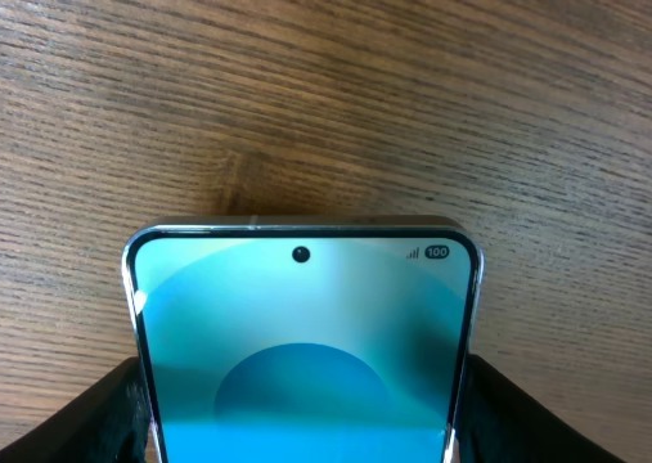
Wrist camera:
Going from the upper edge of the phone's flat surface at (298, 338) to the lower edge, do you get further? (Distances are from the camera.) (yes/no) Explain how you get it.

Normal (right, down, forward): [0.06, 0.32, -0.95]
Result: Yes.

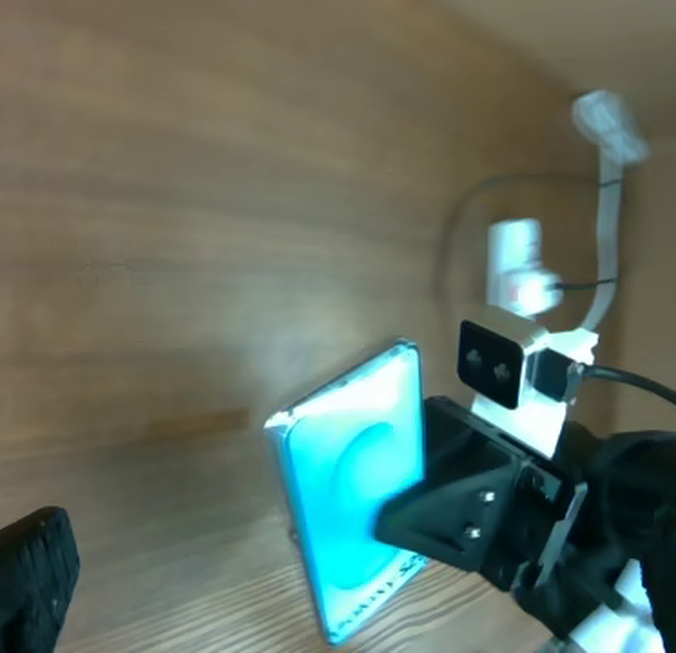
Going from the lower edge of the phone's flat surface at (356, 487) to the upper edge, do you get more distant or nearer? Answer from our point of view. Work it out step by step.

Normal (right, down, forward): [0.56, 0.33, -0.76]
Result: Nearer.

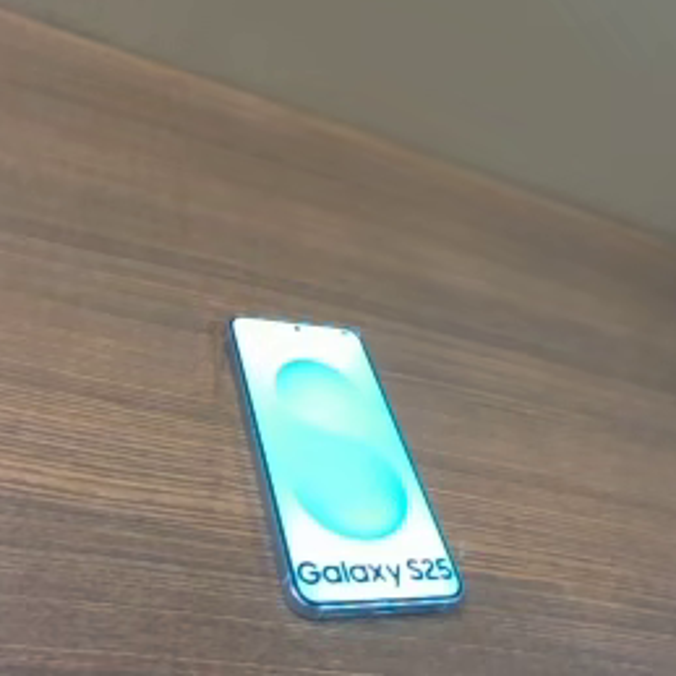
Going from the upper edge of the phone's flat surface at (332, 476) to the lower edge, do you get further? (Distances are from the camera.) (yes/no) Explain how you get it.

Normal (right, down, forward): [0.40, -0.72, -0.57]
Result: No.

